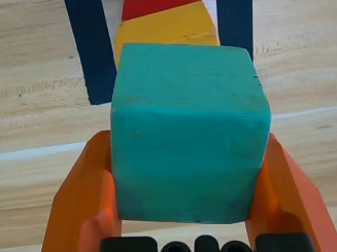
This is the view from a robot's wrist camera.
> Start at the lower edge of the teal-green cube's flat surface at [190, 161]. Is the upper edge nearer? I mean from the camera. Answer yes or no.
Yes
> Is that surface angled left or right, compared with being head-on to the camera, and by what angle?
2 deg right
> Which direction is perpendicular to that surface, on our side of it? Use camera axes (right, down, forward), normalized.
[-0.01, 0.57, -0.82]
